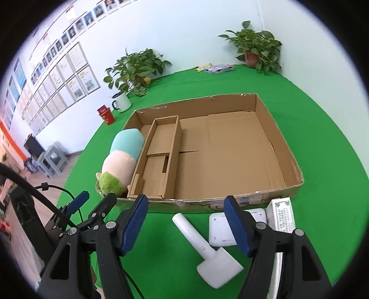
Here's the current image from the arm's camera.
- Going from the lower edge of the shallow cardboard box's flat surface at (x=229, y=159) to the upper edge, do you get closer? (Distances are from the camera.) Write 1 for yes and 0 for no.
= 0
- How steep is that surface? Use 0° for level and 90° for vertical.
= 1 degree.
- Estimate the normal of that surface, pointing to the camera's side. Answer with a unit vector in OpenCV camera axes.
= [-0.26, -0.67, -0.70]
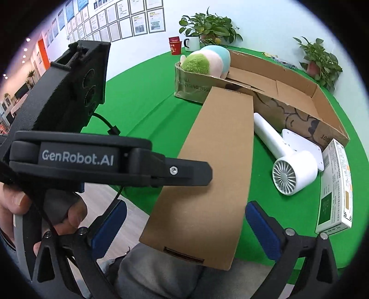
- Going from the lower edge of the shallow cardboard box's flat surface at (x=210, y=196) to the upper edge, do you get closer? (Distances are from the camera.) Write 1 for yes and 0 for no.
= 0
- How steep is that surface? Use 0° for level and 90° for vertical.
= 1 degree.
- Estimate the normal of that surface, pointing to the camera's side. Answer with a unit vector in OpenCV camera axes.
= [-0.05, -0.63, -0.78]
